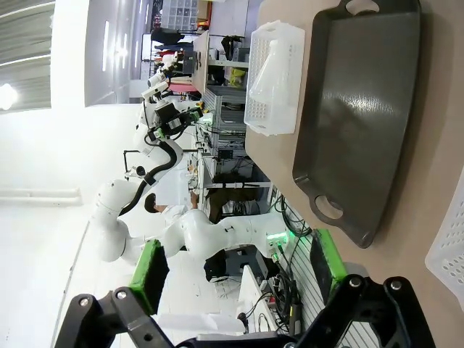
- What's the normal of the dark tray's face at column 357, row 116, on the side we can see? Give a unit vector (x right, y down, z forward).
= (-0.97, 0.02, -0.25)
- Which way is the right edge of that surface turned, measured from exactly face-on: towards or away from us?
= towards us
